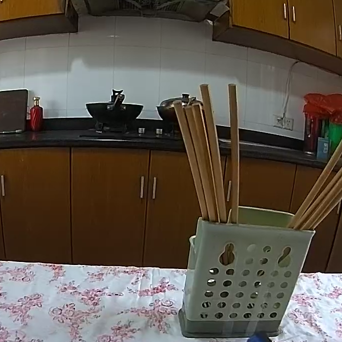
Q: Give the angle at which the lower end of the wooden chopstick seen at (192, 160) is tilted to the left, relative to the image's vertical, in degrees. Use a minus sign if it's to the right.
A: -13
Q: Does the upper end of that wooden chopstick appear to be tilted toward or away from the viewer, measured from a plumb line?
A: toward
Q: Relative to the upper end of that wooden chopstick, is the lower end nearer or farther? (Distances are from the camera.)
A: farther
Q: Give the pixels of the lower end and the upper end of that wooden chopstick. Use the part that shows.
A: (205, 220) and (177, 100)
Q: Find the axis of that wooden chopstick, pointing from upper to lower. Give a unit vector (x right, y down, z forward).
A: x=0.23, y=0.83, z=0.51
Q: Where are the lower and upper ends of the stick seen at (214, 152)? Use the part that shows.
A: (221, 221) and (203, 84)
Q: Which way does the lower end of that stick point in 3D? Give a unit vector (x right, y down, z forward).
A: x=0.18, y=0.86, z=0.47
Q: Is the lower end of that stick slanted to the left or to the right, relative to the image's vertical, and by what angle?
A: right by 8°
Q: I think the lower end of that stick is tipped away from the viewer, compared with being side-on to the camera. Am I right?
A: yes
